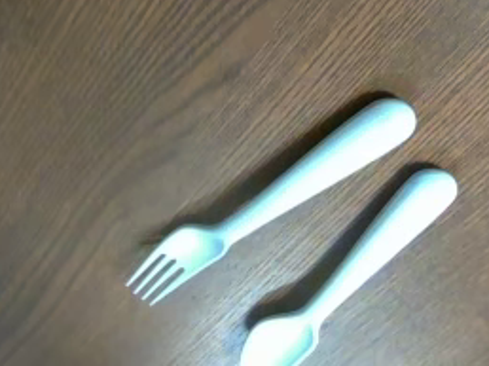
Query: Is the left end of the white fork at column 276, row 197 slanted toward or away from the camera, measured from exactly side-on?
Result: away from the camera
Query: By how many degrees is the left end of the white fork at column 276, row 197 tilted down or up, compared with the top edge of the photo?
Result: down by 33 degrees
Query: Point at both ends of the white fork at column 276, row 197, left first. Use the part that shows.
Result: column 130, row 290 and column 412, row 109
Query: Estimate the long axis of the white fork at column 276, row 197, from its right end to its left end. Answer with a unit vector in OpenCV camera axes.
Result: (-0.70, 0.46, 0.54)
